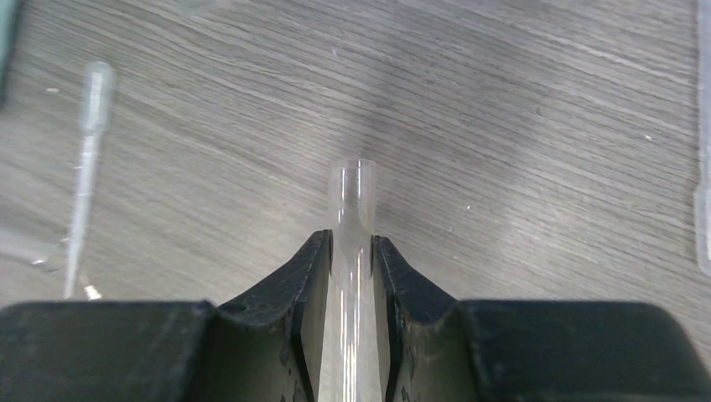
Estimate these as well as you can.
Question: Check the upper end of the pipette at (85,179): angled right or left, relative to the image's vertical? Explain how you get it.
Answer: Ends: upper (103,62); lower (68,298)
Result: Right

